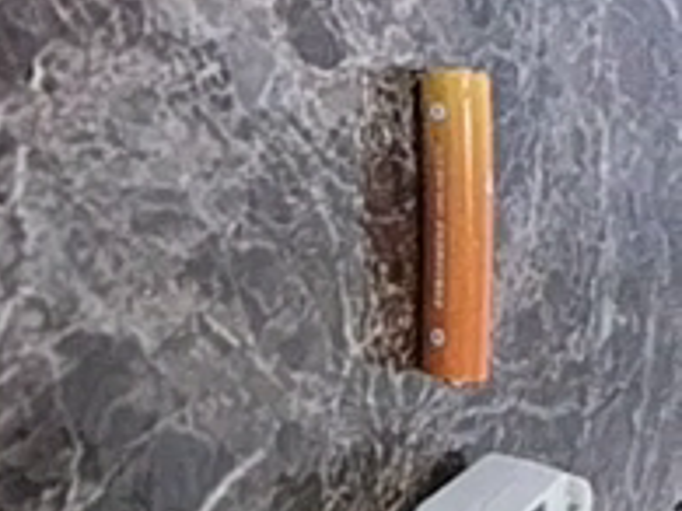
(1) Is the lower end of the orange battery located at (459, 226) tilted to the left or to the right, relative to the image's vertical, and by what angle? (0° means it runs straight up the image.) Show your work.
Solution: Ends: lower (456, 381); upper (454, 70)
Result: 0 degrees
